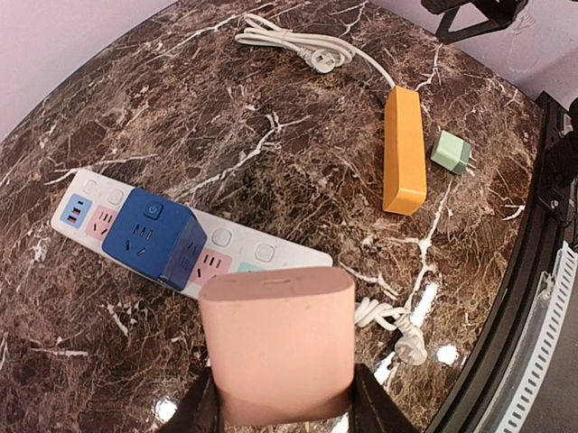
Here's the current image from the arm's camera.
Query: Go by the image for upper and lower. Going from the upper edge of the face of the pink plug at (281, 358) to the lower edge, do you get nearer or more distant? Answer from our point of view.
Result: More distant.
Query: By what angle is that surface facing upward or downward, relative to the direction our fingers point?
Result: 19 deg up.
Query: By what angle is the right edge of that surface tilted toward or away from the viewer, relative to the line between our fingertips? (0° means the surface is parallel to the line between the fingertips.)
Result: 2 deg away.
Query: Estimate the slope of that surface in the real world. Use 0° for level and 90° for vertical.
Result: 27 deg.
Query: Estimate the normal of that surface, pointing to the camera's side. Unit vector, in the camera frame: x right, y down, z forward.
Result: [0.05, 0.08, -1.00]
